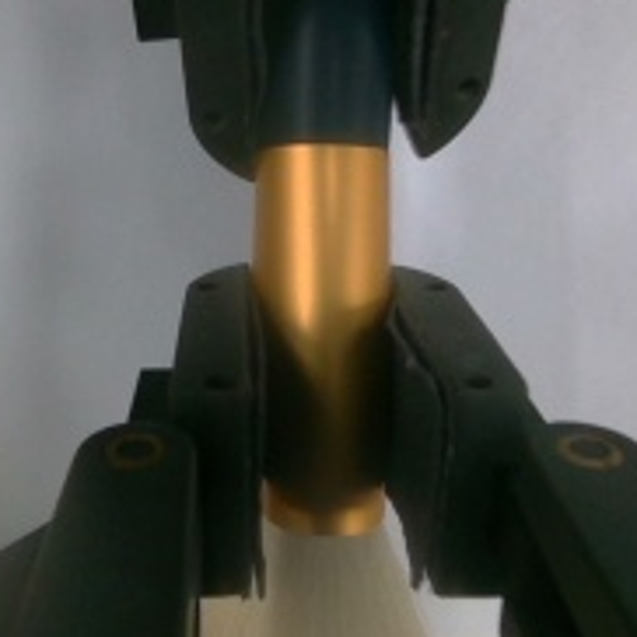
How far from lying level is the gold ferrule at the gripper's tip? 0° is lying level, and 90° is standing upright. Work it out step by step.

Ends: upper [320, 146]; lower [326, 533]
Axis, lower to upper (right, down, forward): (-0.02, -0.99, -0.16)
Up: (-0.02, -0.02, -1.00)
Result: 10 degrees

